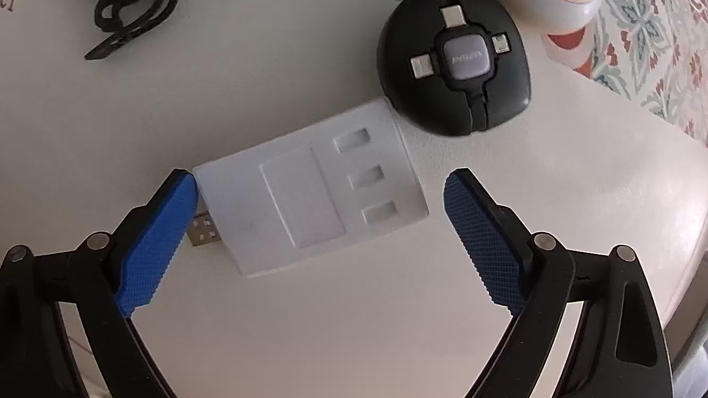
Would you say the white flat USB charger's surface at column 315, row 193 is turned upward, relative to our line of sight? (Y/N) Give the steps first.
Normal (right, down, forward): x=0.07, y=0.35, z=-0.93
Result: N
